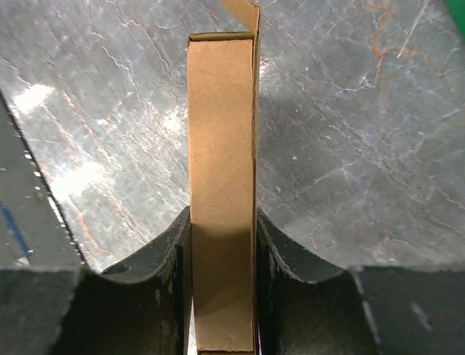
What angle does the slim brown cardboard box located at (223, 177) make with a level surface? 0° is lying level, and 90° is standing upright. 2°
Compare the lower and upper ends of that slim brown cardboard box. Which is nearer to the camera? the upper end
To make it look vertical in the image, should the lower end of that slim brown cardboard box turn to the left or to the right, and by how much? 0°
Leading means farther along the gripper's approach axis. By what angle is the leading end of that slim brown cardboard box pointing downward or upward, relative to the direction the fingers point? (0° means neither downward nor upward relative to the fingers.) 47° upward
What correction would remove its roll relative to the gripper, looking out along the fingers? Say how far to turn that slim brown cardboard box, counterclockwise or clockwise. turn it 1° counterclockwise
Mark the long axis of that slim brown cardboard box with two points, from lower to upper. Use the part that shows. (222, 354) and (223, 0)
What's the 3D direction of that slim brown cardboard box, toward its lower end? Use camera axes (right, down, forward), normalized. x=-0.01, y=0.99, z=0.13
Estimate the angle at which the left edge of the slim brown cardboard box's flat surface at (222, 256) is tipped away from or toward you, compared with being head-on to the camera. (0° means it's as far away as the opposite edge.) 7° away from me
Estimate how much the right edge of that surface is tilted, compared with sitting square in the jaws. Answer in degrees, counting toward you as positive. 6
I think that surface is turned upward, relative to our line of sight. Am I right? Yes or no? no
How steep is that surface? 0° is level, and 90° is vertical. 10°
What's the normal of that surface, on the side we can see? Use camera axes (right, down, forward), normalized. x=-0.08, y=0.09, z=-0.99
